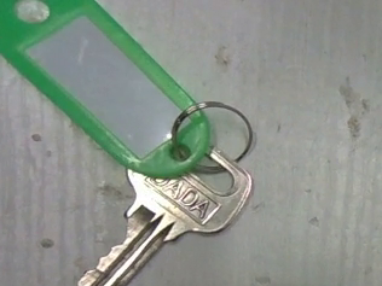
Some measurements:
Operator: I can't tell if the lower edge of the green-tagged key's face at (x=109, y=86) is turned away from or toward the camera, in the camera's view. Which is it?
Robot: Toward.
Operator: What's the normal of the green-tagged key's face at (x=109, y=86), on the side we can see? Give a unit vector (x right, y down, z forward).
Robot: [-0.06, -0.21, -0.98]
